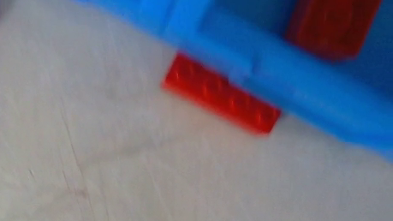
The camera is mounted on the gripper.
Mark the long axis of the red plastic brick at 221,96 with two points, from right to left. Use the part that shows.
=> 273,127 and 170,66
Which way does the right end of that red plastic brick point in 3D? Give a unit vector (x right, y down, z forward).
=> [0.85, 0.51, 0.15]
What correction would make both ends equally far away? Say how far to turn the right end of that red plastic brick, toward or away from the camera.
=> turn it 11 deg toward the camera
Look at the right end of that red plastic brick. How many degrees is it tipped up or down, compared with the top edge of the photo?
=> 31 deg down
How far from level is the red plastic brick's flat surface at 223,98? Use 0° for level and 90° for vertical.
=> 2 deg
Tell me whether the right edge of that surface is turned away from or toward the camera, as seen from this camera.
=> away
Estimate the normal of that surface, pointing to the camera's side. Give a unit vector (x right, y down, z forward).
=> [0.17, 0.00, -0.99]
